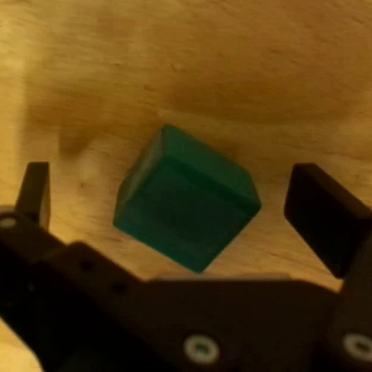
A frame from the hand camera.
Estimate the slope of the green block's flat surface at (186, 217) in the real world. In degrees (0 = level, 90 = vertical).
3°
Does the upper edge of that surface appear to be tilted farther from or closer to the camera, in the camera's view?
Closer
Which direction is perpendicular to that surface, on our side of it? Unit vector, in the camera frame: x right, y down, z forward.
[-0.01, 0.43, -0.90]
